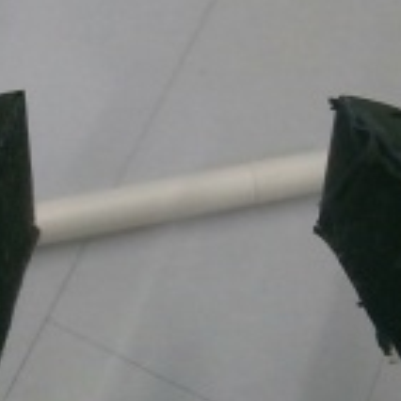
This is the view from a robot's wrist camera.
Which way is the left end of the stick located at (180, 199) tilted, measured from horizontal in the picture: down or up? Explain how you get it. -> Ends: left (35, 230); right (329, 168)
Result: Down.
